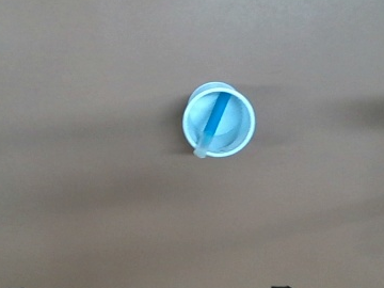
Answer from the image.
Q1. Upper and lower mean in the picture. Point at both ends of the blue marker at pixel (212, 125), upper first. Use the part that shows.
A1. (225, 92) and (198, 157)

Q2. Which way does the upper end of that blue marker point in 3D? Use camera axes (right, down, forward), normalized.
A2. x=0.32, y=-0.71, z=0.63

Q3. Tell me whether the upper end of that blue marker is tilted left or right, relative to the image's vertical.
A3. right

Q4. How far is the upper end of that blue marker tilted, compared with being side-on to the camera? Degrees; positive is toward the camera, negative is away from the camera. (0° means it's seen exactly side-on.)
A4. -43

